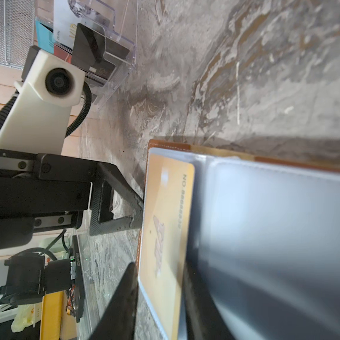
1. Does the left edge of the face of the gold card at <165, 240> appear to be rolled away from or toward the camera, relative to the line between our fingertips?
Away
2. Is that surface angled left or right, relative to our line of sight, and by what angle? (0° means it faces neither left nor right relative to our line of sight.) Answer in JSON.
{"direction": "left", "degrees": 58}
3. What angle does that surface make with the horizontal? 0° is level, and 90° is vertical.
2°
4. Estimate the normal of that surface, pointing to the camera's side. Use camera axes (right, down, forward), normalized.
[-0.83, -0.05, -0.55]
